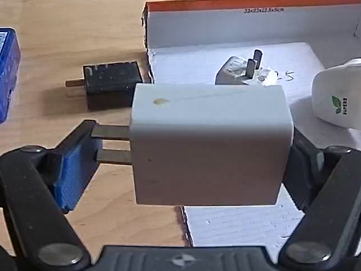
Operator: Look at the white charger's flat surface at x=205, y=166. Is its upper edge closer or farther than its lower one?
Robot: Closer.
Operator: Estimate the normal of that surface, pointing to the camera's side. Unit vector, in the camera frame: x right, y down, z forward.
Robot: [-0.04, 0.61, -0.79]
